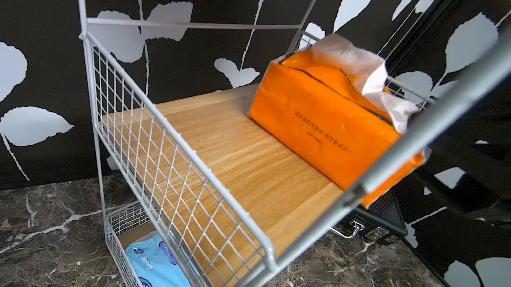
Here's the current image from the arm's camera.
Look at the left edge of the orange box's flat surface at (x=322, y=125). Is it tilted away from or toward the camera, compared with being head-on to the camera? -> Away from the camera.
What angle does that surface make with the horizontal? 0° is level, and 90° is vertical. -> 82°.
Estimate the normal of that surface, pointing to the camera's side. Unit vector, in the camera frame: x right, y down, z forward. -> [-0.48, 0.16, -0.86]
